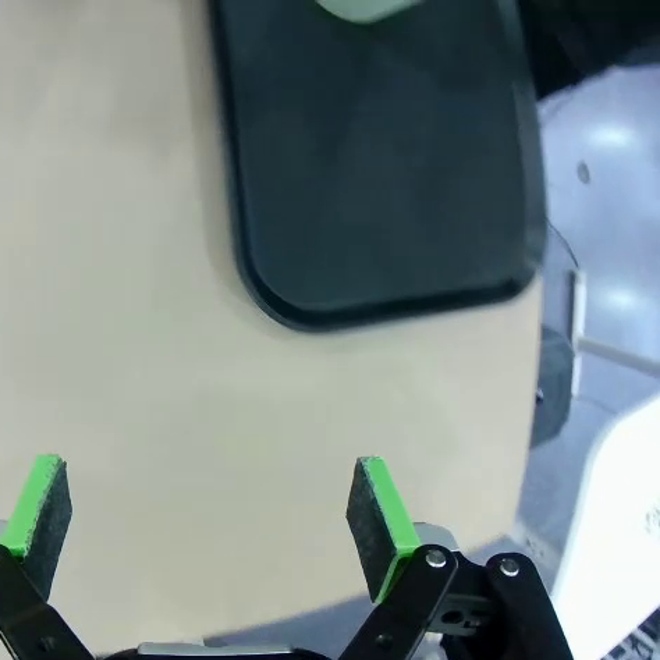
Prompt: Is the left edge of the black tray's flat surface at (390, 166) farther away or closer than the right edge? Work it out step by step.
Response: Normal (right, down, forward): (0.42, 0.21, -0.88)
Result: Closer

